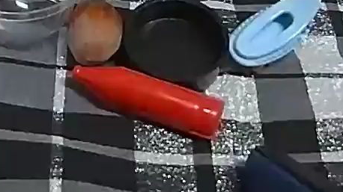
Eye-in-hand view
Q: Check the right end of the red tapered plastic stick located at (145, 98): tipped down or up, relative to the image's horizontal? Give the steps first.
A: Ends: right (220, 123); left (71, 72)
Result: down
